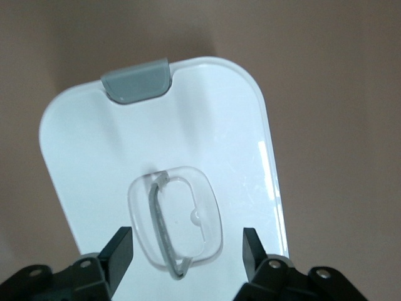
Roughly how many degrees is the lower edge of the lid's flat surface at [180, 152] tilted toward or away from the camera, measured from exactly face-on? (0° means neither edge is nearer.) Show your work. Normal (right, down, forward): (0.01, 0.24, -0.97)
Result: 15° away.
